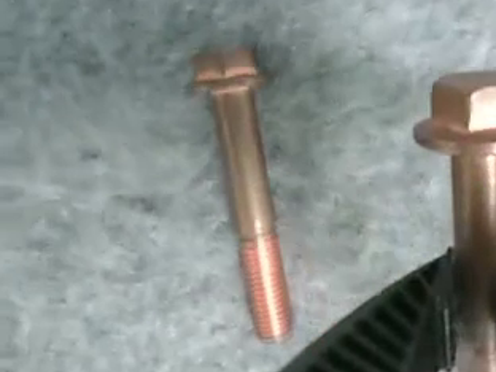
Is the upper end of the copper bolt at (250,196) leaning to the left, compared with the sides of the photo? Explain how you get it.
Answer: Ends: upper (224,51); lower (275,341)
Result: Yes
